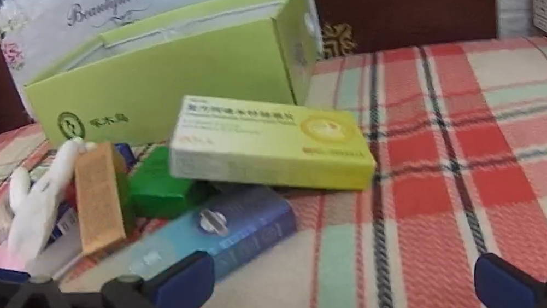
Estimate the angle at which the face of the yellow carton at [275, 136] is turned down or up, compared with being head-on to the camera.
59° up
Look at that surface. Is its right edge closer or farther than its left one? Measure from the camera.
Farther
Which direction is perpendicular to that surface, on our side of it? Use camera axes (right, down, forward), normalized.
[0.18, -0.82, -0.55]
